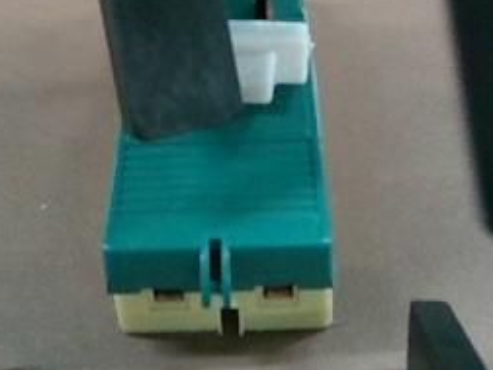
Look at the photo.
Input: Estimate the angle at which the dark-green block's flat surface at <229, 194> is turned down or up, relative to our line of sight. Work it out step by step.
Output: Normal (right, down, forward): [-0.04, -0.63, -0.78]
Result: Up by 38 deg.
